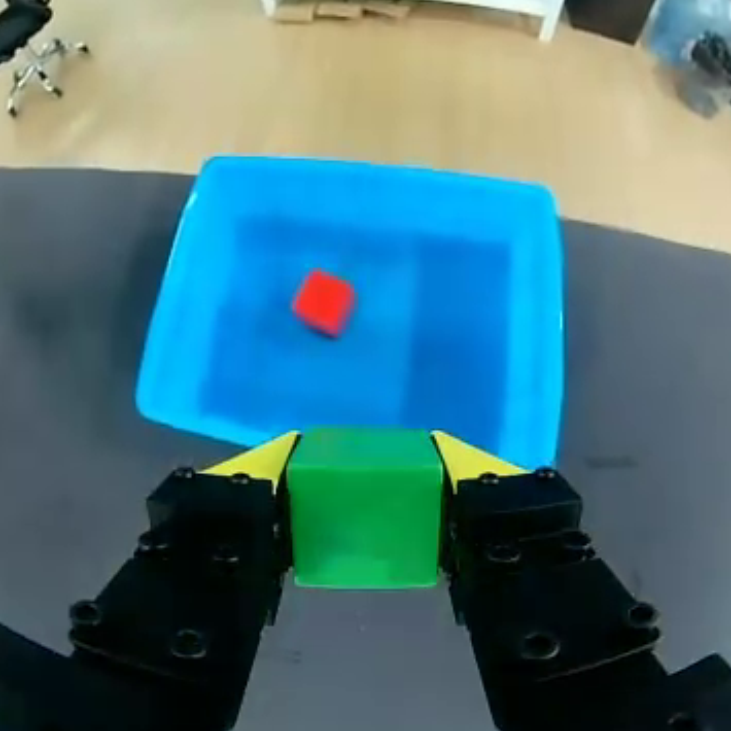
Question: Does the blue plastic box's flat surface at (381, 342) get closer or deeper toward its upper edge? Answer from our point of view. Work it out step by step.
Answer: Normal (right, down, forward): x=-0.04, y=-0.15, z=-0.99
Result: Deeper.

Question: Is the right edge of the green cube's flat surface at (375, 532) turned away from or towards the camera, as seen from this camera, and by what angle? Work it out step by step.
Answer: Normal (right, down, forward): x=0.00, y=-0.09, z=-1.00
Result: 1° away.

